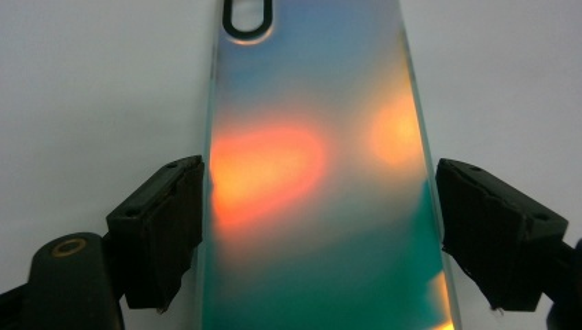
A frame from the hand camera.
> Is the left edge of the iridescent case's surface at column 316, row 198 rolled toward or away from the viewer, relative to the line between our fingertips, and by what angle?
Away from the viewer by 2 deg
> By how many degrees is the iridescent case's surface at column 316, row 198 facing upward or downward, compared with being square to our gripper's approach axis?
Upward by 34 deg
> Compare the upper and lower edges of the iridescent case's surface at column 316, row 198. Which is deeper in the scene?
The upper edge
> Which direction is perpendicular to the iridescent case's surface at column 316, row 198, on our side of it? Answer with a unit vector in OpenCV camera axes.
(-0.03, -0.28, -0.96)
